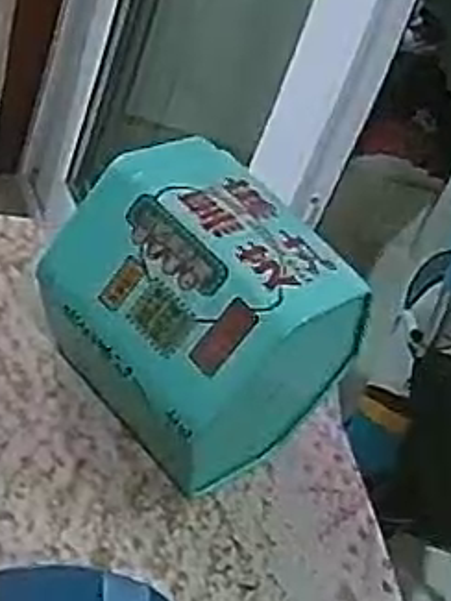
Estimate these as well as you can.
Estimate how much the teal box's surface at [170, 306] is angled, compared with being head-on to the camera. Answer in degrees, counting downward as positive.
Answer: -7
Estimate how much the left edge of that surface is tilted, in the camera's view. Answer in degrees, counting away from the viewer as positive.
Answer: 23
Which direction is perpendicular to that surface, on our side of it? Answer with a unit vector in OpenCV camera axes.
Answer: [-0.34, -0.13, -0.93]
